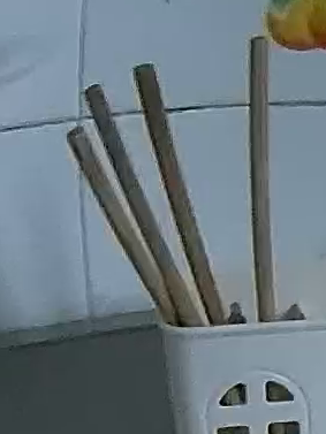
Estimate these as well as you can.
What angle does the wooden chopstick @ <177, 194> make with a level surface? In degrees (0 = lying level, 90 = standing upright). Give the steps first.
Ends: upper <142, 63>; lower <220, 322>
Axis, lower to upper (right, down, forward): [-0.32, -0.87, -0.38]
Up: [-0.07, -0.98, -0.19]
Result: 71°

